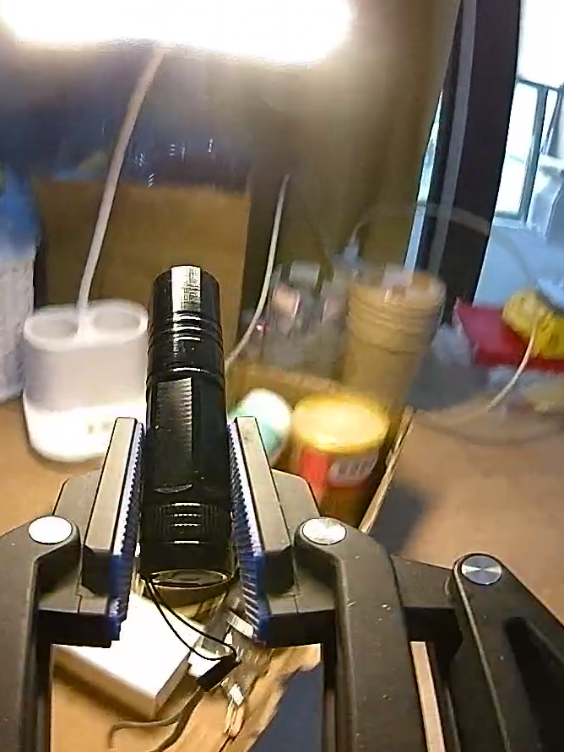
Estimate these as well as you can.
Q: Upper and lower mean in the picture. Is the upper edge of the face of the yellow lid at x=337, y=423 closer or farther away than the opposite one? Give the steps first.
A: Normal (right, down, forward): x=0.06, y=-0.84, z=-0.54
Result: Farther away.
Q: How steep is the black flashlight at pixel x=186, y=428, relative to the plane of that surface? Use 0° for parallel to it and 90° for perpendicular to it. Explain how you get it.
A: Ends: upper x=186, y=266; lower x=185, y=588
Axis, lower to upper (right, down, forward): x=-0.11, y=-0.85, z=0.52
Other normal: x=0.06, y=-0.84, z=-0.54
Result: 25 deg.
